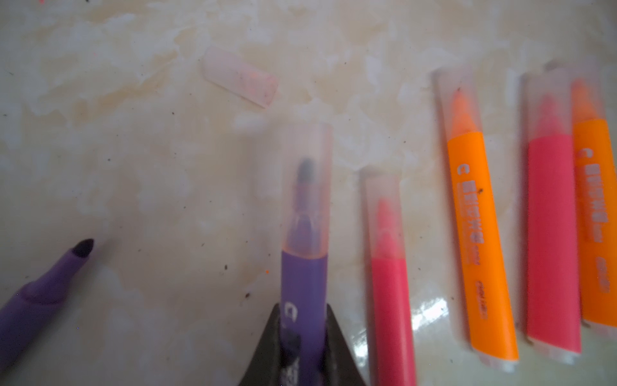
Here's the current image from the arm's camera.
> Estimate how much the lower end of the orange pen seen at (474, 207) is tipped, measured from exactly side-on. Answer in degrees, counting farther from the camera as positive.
-9
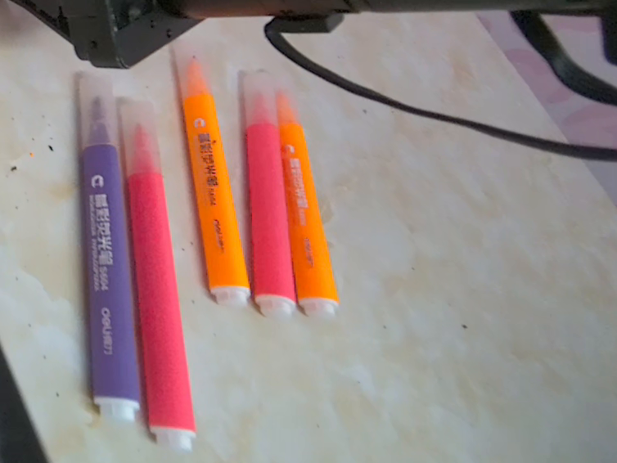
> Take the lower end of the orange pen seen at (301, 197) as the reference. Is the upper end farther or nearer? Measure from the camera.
farther
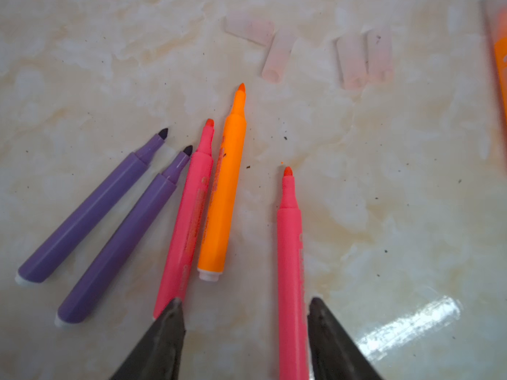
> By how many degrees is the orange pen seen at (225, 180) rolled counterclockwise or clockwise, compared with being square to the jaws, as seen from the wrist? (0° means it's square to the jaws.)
13 degrees CW
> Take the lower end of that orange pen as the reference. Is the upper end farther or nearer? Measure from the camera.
farther
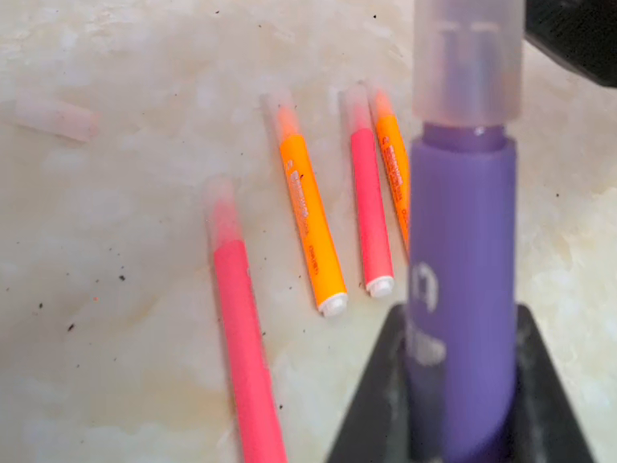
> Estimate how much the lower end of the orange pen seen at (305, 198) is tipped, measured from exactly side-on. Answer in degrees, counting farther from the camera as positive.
-29
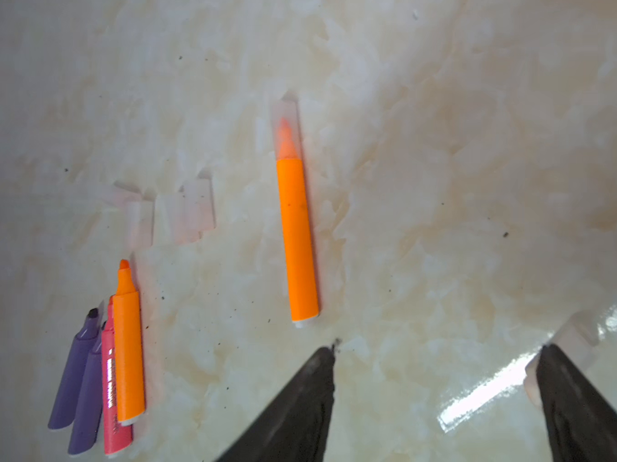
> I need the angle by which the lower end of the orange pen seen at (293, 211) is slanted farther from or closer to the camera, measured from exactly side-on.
6 degrees closer
